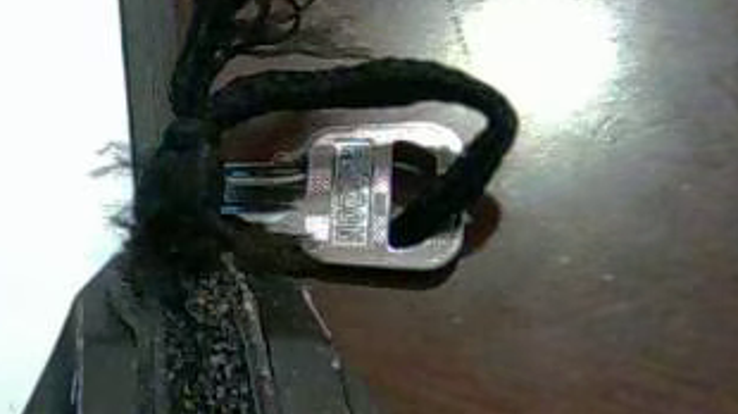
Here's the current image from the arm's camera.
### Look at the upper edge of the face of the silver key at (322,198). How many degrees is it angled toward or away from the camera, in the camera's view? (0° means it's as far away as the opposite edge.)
Away by 17°

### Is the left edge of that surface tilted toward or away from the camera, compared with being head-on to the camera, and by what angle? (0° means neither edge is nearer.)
Toward by 7°

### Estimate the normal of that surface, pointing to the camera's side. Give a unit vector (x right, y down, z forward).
(0.16, -0.29, -0.94)

